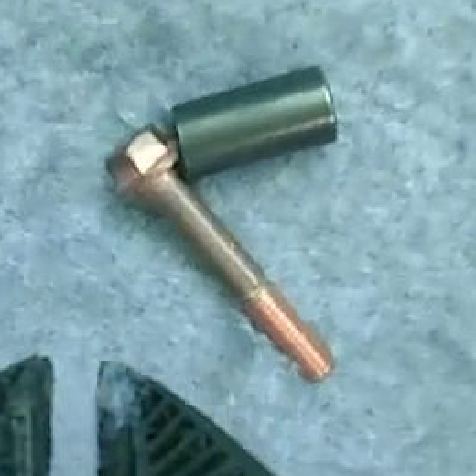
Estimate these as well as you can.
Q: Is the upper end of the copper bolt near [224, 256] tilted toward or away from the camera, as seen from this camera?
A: Toward the camera.
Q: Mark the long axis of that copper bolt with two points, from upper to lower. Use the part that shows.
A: [125, 143] and [327, 375]
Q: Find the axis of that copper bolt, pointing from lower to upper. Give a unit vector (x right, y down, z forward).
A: (-0.61, -0.72, -0.33)
